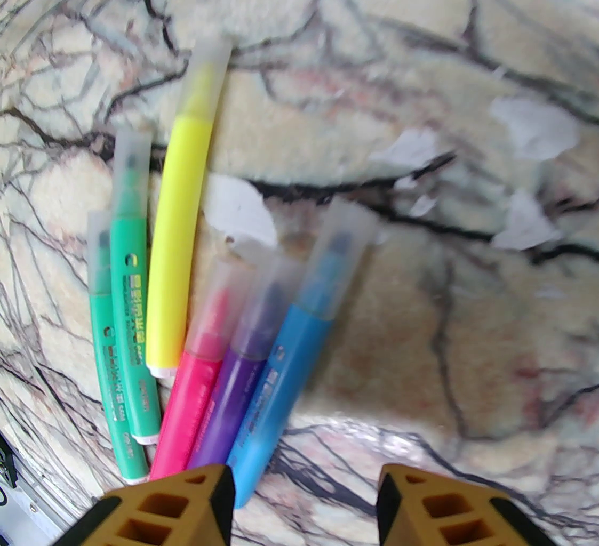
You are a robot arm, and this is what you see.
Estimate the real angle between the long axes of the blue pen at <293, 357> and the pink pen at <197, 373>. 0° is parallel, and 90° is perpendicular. 2 deg
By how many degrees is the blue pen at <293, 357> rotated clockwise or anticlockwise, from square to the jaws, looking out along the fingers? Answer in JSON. {"direction": "clockwise", "degrees": 25}
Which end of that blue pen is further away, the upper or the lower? the lower end
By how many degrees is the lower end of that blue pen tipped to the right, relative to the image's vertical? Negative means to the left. -24
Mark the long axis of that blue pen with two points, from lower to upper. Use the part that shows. <226, 503> and <359, 205>
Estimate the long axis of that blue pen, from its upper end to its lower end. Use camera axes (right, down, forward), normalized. x=-0.39, y=0.91, z=0.13
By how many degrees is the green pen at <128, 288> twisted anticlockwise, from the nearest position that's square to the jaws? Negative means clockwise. 0
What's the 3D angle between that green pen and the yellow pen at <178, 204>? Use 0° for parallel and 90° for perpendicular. 9 deg
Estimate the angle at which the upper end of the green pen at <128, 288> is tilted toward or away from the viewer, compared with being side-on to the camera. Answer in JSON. {"direction": "toward", "degrees": 6}
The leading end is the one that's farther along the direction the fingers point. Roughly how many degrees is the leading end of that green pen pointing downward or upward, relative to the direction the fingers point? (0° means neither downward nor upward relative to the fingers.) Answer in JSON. {"direction": "up", "degrees": 66}
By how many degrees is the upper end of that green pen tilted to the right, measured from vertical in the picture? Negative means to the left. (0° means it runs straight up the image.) -3
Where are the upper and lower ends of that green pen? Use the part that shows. <134, 130> and <148, 444>
